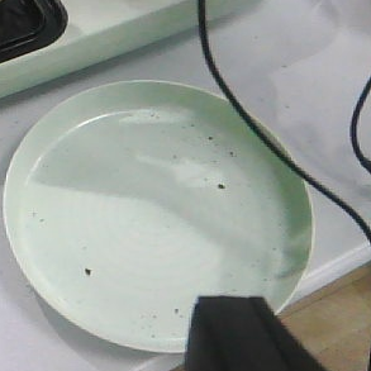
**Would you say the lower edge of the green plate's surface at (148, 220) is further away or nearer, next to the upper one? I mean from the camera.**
nearer

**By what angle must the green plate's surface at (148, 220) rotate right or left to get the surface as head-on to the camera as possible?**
turn it left by 9 deg

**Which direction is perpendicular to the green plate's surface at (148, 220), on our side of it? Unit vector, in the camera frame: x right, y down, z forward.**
[0.19, -0.50, -0.85]

